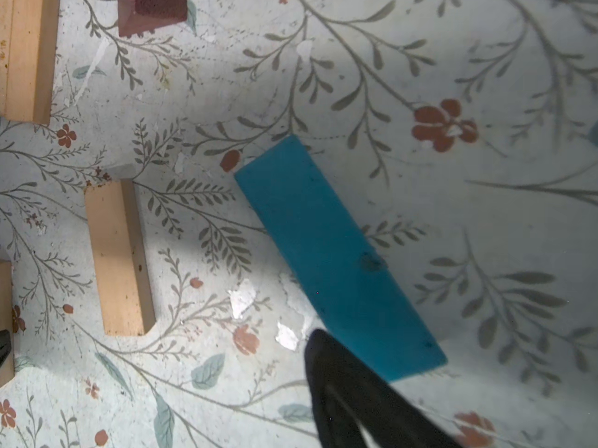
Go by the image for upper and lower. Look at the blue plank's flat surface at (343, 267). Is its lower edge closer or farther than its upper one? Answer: Farther.
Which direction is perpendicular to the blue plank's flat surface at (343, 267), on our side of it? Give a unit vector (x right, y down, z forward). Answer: x=-0.02, y=0.16, z=-0.99
